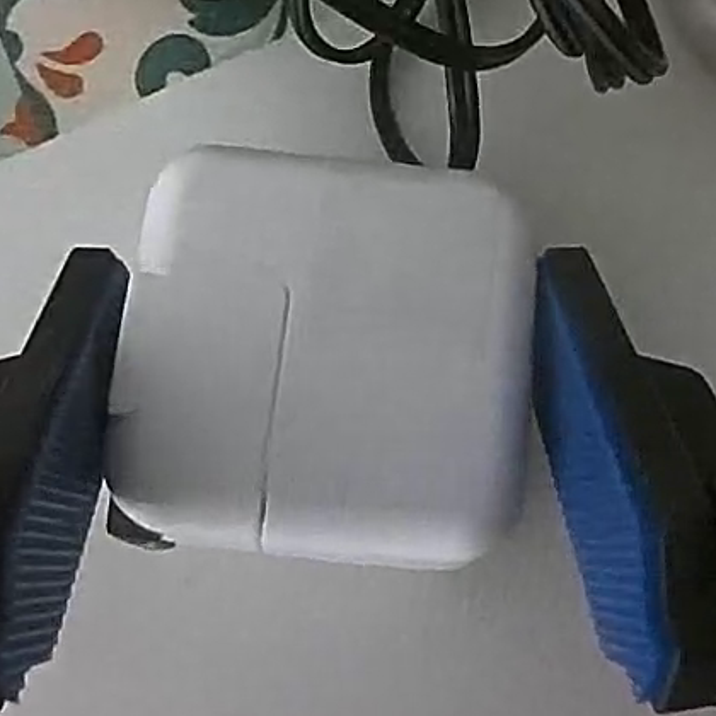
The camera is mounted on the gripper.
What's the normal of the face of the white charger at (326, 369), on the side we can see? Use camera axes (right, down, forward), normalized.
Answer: x=0.02, y=-0.24, z=-0.97
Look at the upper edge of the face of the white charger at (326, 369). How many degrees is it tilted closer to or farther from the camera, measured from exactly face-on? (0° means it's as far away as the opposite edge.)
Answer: 13 degrees farther from the camera
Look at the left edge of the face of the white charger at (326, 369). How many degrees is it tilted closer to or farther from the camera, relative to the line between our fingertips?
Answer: 1 degree farther from the camera
